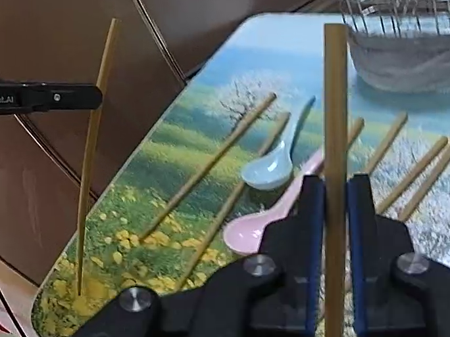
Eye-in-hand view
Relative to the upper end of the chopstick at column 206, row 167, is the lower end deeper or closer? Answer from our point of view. Closer
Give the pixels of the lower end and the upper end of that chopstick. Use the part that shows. column 140, row 241 and column 274, row 93
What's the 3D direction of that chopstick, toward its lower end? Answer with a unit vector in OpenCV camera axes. [-0.65, 0.72, -0.23]
